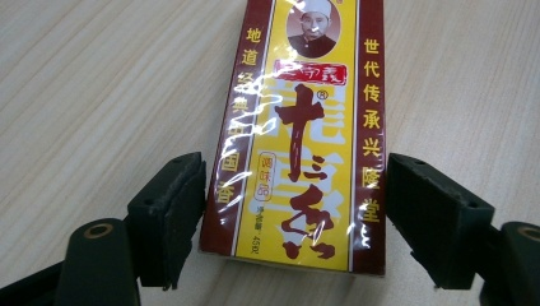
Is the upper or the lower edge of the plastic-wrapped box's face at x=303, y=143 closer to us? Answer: Lower.
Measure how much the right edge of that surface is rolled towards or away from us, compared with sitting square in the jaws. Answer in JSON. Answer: {"direction": "towards", "degrees": 1}
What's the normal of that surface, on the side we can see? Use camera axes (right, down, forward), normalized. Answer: [-0.02, -0.32, -0.95]
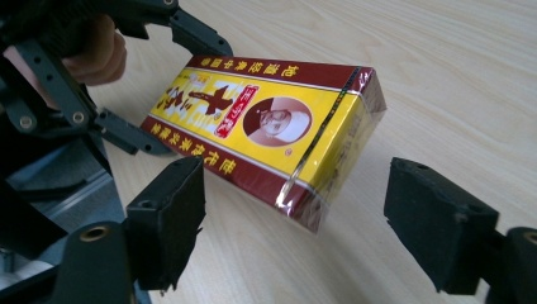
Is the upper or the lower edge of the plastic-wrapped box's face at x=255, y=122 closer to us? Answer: Lower.
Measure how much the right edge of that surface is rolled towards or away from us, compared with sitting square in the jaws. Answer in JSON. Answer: {"direction": "towards", "degrees": 31}
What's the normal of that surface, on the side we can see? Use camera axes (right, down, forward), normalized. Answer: [-0.50, -0.46, -0.73]
